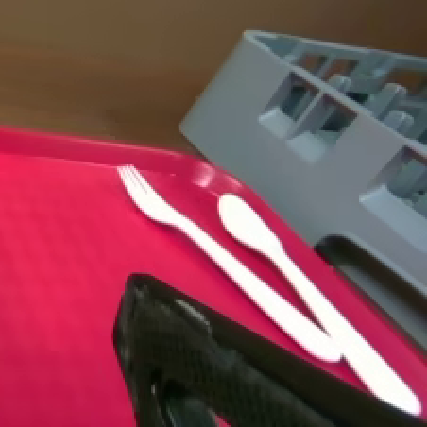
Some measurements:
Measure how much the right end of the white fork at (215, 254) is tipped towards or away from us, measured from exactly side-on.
24 degrees towards

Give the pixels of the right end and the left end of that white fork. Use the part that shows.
(339, 359) and (117, 169)

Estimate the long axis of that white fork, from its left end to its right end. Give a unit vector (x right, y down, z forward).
x=0.67, y=0.61, z=-0.43

